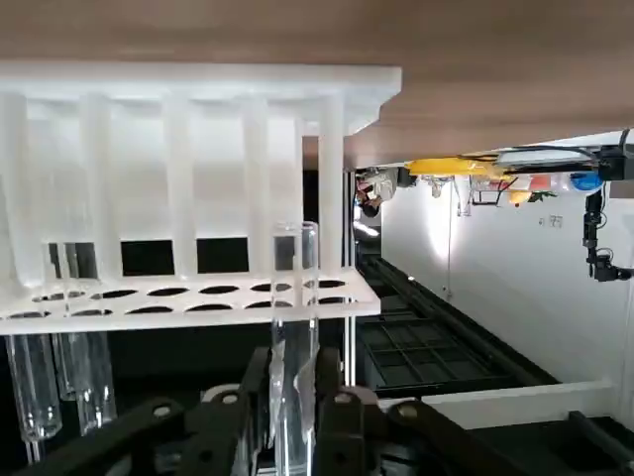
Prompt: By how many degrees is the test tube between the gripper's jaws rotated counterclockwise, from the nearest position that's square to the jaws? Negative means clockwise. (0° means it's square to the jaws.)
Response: -3

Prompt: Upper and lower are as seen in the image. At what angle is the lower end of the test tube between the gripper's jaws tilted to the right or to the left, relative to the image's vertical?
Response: 2° to the left

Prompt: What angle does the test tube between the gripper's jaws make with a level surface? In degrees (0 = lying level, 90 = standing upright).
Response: 84°

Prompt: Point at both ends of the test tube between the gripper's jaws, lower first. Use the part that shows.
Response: 289,475 and 299,222

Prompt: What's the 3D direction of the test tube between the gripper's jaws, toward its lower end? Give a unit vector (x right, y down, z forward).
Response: x=-0.05, y=1.00, z=0.06

